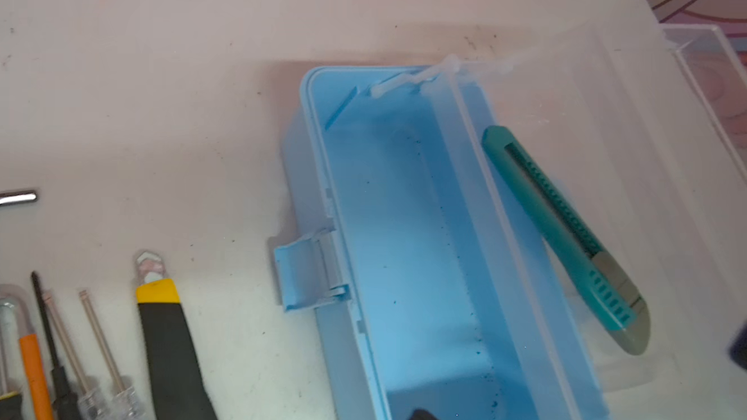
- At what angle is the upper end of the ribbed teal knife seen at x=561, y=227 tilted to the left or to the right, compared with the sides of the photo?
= To the left by 36 degrees
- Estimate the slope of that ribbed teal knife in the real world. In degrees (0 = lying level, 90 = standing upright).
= 0 degrees
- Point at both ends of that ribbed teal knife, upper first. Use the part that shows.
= x=489, y=126 and x=651, y=352
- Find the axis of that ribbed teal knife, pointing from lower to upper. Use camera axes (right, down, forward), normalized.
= (-0.52, -0.86, 0.04)
